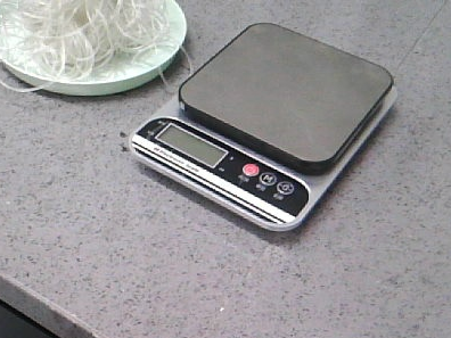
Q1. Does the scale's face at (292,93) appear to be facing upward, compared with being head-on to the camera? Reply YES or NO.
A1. YES

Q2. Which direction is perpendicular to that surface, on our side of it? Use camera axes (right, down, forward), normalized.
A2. [0.11, -0.70, -0.70]

